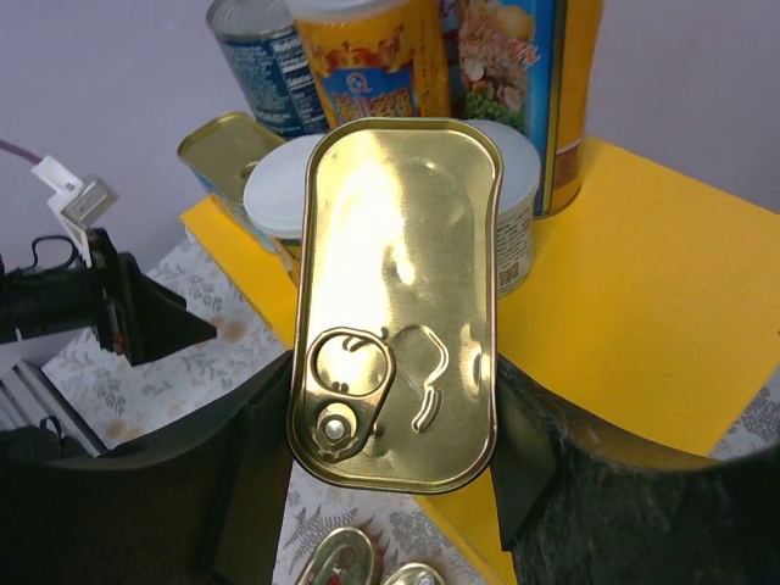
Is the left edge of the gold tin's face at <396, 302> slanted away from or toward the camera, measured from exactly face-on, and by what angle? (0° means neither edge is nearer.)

away from the camera by 4°

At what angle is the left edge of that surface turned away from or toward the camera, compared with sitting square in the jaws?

away from the camera by 4°

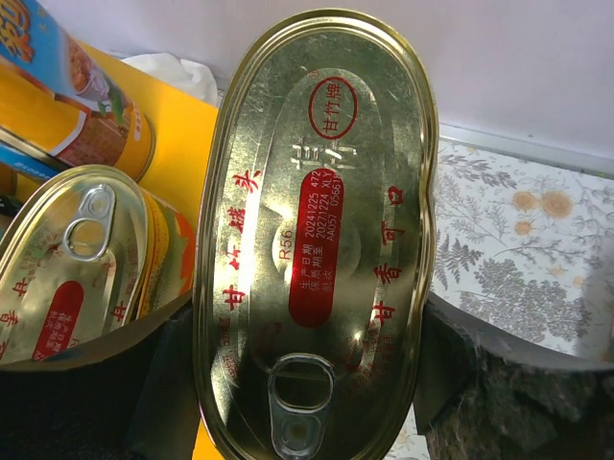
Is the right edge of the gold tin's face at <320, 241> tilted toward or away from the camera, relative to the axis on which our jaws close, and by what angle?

0°

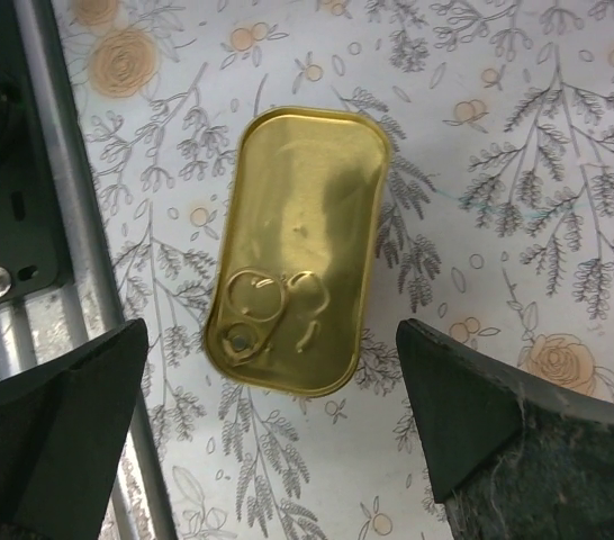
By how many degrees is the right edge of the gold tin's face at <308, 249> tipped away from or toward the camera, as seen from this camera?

toward the camera by 5°

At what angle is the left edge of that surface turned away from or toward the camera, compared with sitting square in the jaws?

away from the camera by 9°

